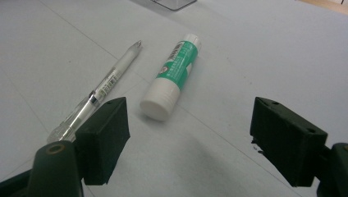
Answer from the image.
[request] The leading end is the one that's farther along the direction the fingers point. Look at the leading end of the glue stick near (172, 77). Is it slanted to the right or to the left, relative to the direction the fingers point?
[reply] right
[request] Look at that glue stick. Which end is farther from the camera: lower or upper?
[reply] upper
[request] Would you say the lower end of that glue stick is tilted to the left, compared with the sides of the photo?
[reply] yep
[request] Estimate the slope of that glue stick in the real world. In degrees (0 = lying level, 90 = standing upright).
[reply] 1 deg
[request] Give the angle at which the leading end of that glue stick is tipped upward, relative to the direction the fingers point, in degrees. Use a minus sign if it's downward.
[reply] 36
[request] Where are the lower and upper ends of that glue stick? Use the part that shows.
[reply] (150, 117) and (194, 35)
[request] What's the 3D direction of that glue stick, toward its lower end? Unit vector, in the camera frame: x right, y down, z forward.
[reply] x=-0.36, y=0.75, z=-0.55
